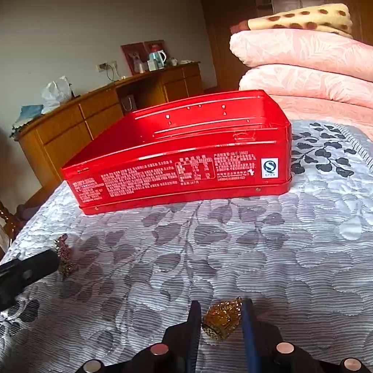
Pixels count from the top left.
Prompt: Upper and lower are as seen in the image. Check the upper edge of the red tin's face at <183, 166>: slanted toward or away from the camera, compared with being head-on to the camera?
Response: toward

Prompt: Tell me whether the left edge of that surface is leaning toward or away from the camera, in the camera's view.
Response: away

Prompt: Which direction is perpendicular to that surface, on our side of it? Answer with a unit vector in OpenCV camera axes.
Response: [-0.17, 0.54, -0.82]

